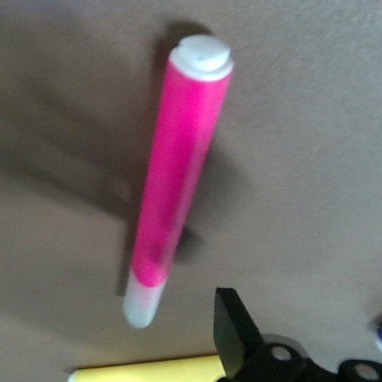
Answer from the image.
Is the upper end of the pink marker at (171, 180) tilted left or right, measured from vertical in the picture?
right

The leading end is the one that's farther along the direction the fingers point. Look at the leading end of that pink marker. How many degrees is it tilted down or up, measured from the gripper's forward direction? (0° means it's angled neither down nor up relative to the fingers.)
52° down

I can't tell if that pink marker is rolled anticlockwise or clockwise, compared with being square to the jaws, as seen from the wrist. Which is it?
clockwise

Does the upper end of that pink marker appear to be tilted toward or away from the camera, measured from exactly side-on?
toward the camera

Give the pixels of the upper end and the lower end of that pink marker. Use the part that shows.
(208, 35) and (134, 326)

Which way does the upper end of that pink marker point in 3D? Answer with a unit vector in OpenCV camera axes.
x=0.21, y=-0.68, z=-0.70

